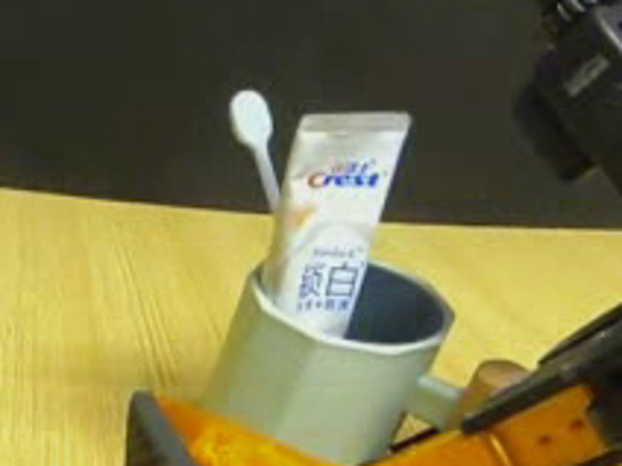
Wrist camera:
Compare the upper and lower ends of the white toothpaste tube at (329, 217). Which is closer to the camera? Upper
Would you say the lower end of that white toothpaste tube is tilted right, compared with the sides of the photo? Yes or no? No
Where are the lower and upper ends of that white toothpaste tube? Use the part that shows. (303, 328) and (349, 105)
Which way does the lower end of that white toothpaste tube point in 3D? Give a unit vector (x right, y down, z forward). (-0.15, 0.91, 0.39)
